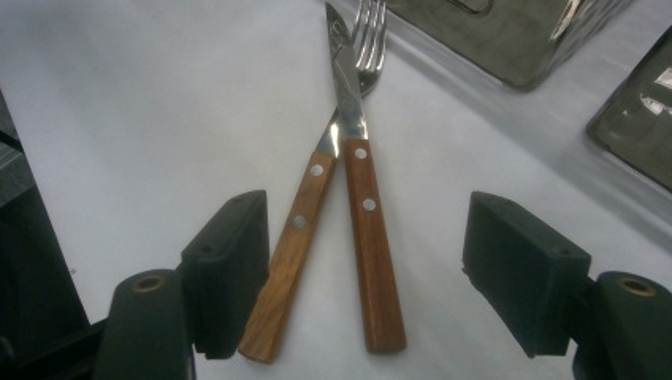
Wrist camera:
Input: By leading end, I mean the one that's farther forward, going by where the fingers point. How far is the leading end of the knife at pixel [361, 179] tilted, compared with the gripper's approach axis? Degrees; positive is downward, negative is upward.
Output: -46
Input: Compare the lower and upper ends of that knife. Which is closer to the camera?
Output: Lower
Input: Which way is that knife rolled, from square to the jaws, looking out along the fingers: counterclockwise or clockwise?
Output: CCW
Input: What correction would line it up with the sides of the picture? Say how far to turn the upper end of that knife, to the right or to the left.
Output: Turn it 9 degrees right
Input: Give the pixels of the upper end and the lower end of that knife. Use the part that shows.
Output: [334, 2] and [388, 352]
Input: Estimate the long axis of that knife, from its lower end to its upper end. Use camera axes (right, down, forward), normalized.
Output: x=-0.10, y=-0.89, z=0.45
